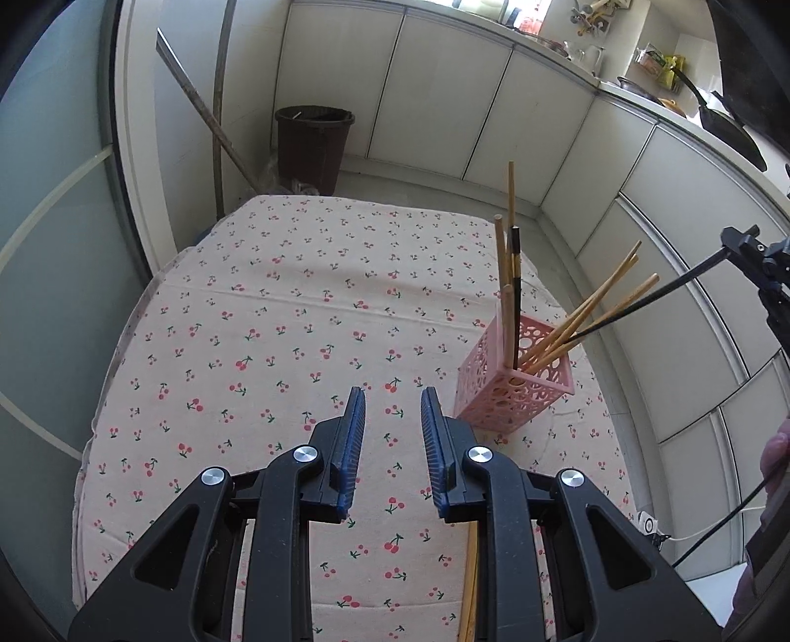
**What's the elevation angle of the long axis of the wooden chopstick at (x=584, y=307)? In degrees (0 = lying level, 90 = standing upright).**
57 degrees

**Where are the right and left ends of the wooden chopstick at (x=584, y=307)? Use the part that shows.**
(x=643, y=245) and (x=518, y=366)

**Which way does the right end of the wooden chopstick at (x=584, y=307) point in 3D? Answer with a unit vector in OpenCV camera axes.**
[0.66, -0.66, -0.37]

